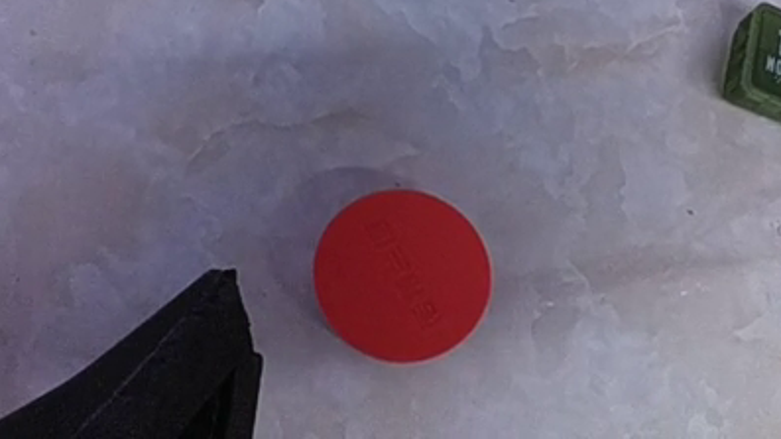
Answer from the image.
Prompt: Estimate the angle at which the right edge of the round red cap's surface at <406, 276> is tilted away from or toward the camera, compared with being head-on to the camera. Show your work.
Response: Normal (right, down, forward): x=0.04, y=-0.18, z=-0.98
Result: 3 deg away from the camera

